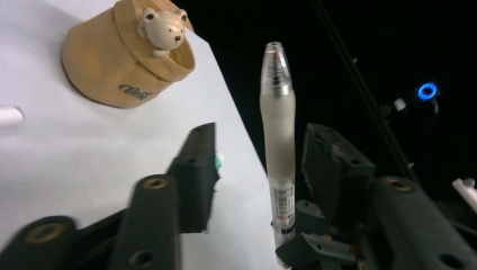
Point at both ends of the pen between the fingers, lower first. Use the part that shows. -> <284, 247> and <273, 42>
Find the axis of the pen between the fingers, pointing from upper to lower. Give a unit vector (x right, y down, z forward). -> x=0.14, y=0.80, z=0.58
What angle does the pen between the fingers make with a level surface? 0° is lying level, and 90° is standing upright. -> 24 deg.
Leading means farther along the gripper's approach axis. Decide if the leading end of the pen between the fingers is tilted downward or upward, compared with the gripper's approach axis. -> Down.
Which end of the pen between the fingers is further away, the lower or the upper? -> Lower.
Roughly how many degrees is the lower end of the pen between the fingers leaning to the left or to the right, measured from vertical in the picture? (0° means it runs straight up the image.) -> 3 deg right.
